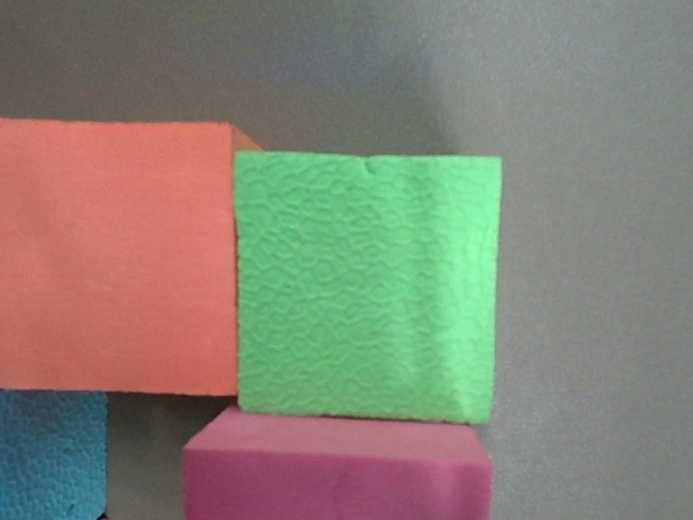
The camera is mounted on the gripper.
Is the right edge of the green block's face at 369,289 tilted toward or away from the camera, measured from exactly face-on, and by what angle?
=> 1 degree toward
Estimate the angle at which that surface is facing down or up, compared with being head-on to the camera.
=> 6 degrees down
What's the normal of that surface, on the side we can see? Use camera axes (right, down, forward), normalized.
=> x=-0.06, y=0.05, z=-1.00
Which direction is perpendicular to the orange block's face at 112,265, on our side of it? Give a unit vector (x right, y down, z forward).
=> x=-0.07, y=0.02, z=-1.00
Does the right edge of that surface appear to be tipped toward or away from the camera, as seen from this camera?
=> Toward
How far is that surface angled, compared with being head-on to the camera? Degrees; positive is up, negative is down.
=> -3
